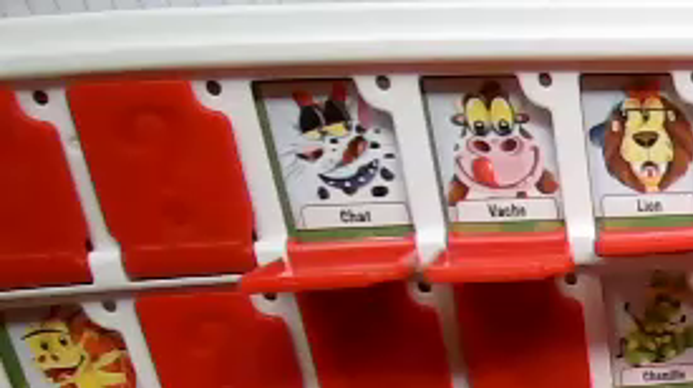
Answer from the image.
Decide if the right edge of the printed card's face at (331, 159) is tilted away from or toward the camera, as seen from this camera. Toward.
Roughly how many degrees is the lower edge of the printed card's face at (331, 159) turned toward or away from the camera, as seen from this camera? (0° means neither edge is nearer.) Away by 5 degrees.
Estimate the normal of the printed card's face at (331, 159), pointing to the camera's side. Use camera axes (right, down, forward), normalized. (-0.25, 0.12, -0.96)
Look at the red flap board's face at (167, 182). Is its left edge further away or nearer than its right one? Further away.
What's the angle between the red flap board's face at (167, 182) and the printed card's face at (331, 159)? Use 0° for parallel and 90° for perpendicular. 3 degrees.
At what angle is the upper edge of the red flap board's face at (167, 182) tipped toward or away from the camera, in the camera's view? Toward by 8 degrees.
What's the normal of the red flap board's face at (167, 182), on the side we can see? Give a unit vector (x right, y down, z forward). (-0.20, 0.12, -0.97)
